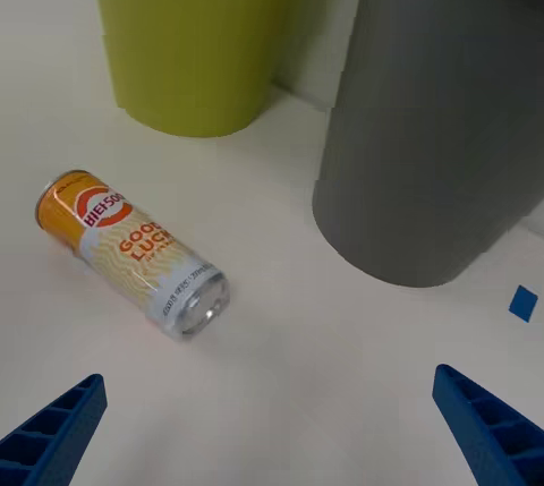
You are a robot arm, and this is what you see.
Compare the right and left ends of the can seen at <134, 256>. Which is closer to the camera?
Right
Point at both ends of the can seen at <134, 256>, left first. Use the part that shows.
<50, 183> and <211, 322>
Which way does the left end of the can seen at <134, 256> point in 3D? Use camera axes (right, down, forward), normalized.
[-0.77, -0.59, 0.25]
